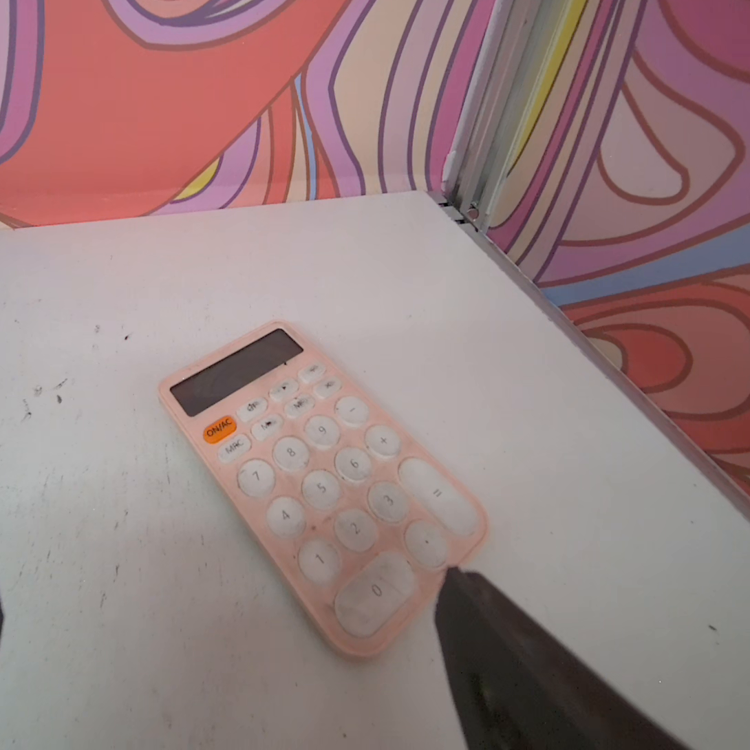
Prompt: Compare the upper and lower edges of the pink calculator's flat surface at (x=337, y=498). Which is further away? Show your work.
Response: Normal (right, down, forward): (0.25, -0.66, -0.71)
Result: the upper edge

